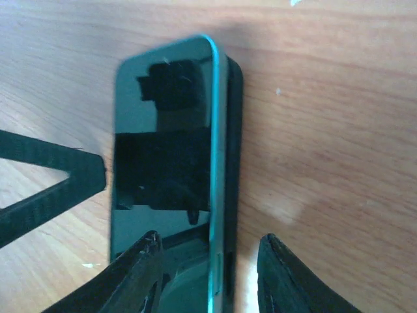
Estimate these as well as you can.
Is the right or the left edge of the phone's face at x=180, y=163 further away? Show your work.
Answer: Normal (right, down, forward): [-0.60, 0.01, -0.80]
Result: The left edge
